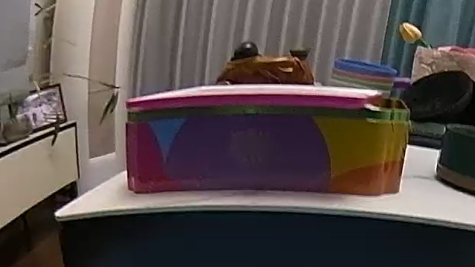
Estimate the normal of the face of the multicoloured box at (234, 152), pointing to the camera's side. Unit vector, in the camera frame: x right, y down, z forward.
x=-0.30, y=0.16, z=-0.94

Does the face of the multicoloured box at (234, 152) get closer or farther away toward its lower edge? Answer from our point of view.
Farther away.

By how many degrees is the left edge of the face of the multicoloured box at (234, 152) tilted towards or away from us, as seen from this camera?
18° away.

